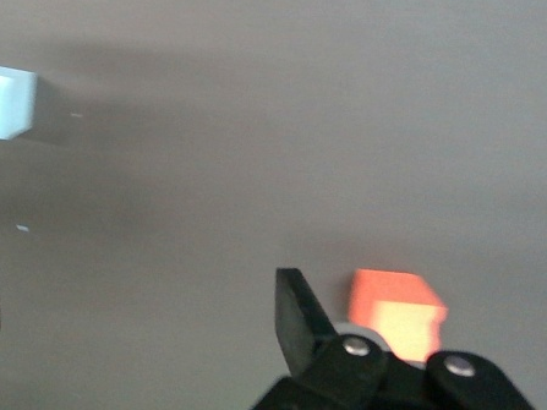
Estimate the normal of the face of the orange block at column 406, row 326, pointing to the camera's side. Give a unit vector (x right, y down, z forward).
(0.16, 0.35, -0.92)

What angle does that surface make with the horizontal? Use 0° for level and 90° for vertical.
2°

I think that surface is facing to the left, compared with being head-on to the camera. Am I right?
no

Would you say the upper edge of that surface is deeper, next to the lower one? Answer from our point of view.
no

